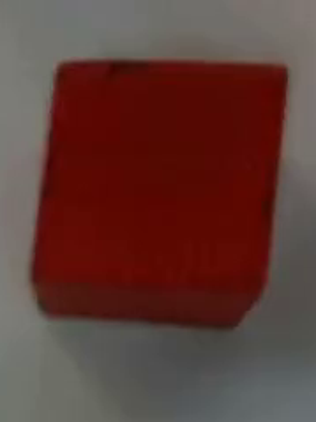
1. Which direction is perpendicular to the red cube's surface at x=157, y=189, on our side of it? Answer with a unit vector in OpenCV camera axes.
(0.04, -0.25, -0.97)
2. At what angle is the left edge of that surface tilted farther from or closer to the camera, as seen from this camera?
closer by 2 degrees
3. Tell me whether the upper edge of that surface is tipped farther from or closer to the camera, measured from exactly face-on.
farther
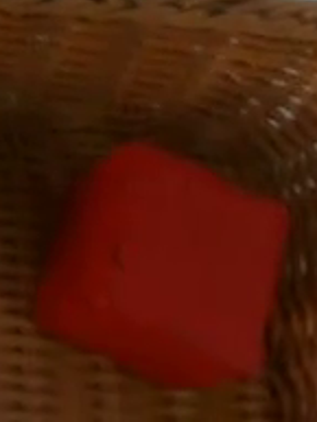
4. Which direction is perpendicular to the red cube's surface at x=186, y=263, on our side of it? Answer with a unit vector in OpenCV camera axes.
(0.43, -0.23, -0.88)
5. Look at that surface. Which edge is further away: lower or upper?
upper
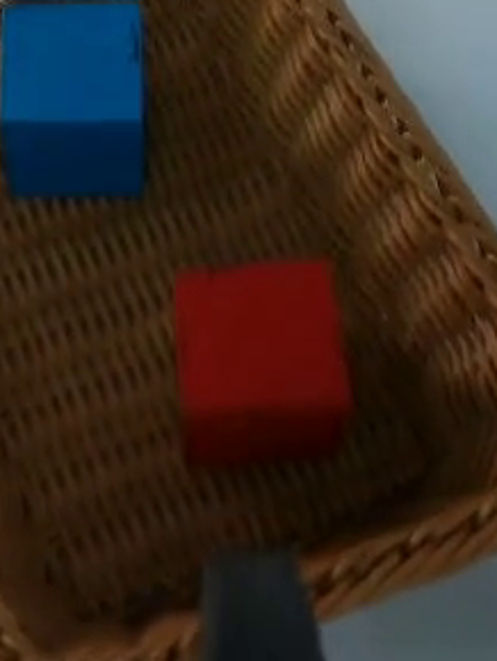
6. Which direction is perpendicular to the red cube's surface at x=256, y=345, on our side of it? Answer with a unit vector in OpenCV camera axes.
(0.07, -0.42, -0.90)
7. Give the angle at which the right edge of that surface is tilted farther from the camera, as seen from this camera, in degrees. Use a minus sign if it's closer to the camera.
4
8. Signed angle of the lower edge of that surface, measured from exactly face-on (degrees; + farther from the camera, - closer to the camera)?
-24
